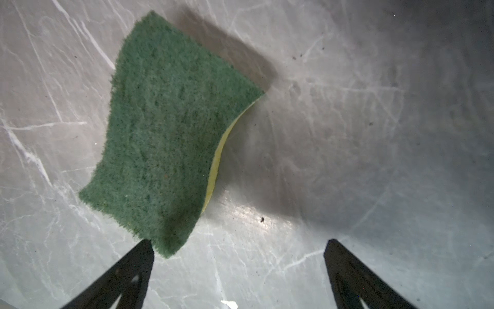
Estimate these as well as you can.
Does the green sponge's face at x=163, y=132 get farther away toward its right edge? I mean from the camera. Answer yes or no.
No
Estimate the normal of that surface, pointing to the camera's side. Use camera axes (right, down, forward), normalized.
(-0.14, 0.20, -0.97)
